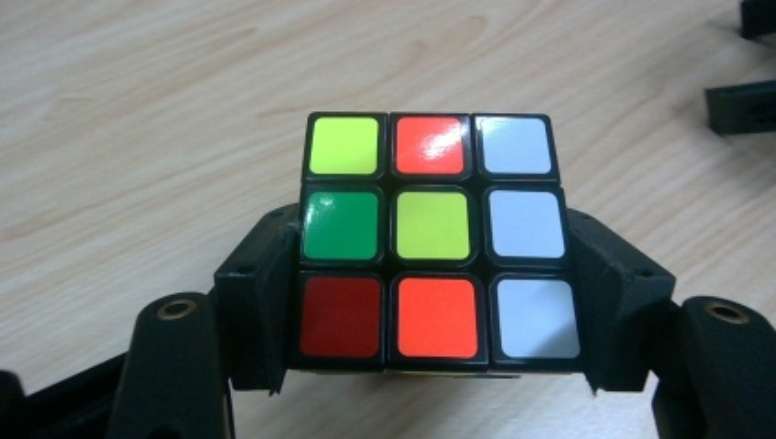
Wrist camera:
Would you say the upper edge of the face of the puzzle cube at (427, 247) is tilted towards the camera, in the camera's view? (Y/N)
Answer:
N
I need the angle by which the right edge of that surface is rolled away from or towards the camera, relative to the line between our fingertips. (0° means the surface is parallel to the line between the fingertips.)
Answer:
towards the camera by 1°
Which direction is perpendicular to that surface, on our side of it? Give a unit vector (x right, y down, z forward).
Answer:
(-0.02, -0.37, -0.93)
